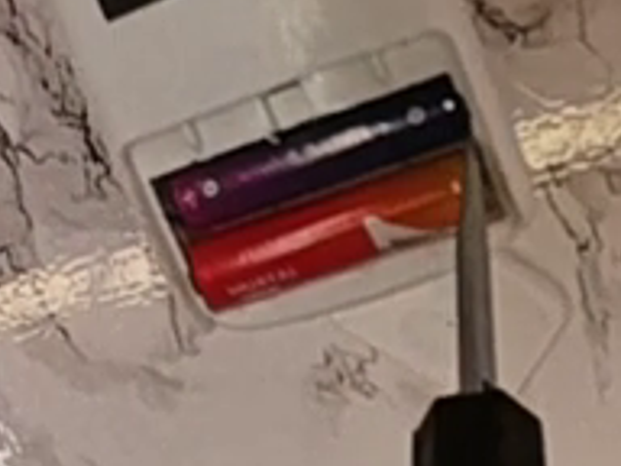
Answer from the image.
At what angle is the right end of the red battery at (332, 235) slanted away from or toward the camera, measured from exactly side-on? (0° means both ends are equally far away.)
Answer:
toward the camera by 14°
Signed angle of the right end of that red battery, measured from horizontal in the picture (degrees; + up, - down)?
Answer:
19
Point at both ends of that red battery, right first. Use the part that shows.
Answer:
(470, 186) and (194, 282)
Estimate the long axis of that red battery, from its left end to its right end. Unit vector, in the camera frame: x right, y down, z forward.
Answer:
x=0.91, y=-0.32, z=-0.25
